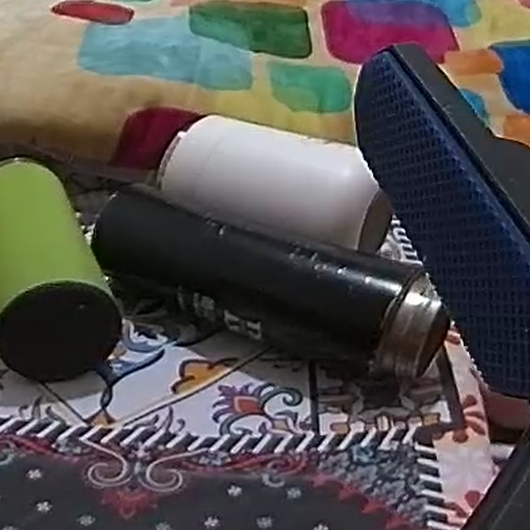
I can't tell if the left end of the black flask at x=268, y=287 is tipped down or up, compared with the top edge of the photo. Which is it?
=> Up.
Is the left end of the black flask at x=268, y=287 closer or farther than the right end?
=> Farther.
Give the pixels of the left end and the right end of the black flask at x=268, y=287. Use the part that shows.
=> x=93, y=225 and x=445, y=336
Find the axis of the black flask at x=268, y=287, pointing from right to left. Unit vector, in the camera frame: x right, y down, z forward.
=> x=-0.86, y=-0.30, z=0.41
